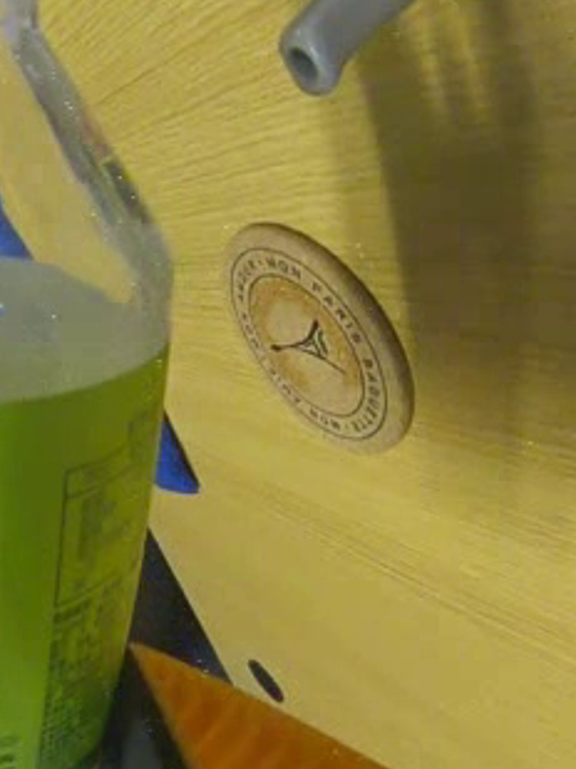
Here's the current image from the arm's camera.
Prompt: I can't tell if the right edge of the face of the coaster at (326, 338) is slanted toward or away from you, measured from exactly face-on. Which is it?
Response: Toward.

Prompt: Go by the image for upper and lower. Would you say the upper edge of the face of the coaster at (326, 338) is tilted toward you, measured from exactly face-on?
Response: Yes.

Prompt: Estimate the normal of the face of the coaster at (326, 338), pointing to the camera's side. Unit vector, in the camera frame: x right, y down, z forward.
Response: (-0.76, 0.54, -0.36)

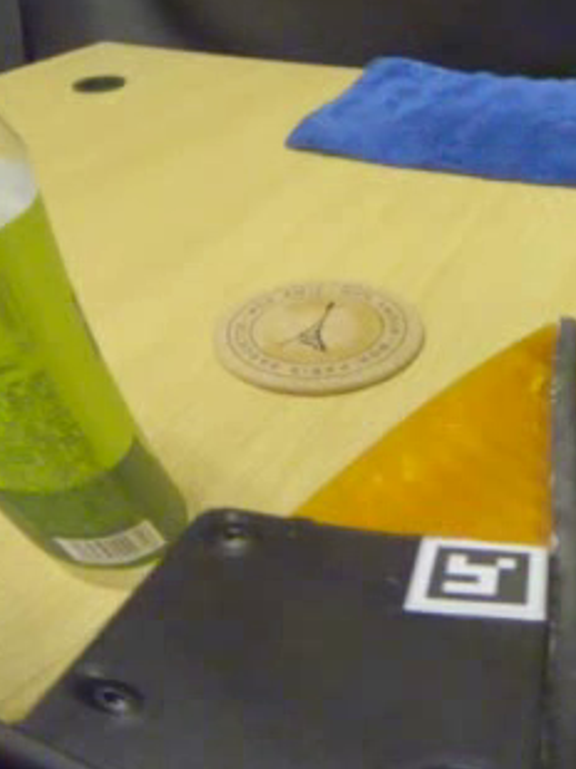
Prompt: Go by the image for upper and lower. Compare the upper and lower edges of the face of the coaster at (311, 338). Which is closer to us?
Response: Lower.

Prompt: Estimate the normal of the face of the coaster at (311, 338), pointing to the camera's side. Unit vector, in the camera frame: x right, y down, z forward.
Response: (-0.17, -0.76, -0.63)

